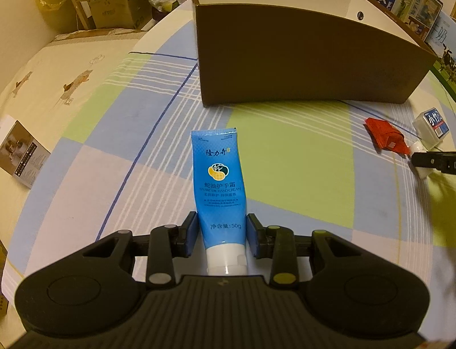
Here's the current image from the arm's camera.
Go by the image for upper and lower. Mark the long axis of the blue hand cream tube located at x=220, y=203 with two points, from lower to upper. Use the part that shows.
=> x=227, y=276 and x=214, y=129
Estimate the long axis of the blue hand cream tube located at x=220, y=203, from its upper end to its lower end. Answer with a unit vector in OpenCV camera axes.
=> x=0.10, y=0.91, z=-0.41
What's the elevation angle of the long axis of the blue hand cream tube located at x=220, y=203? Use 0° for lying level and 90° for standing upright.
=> 1°
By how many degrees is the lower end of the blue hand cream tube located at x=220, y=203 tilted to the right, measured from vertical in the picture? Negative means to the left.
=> 5
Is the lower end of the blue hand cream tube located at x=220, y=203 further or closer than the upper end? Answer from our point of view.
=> closer
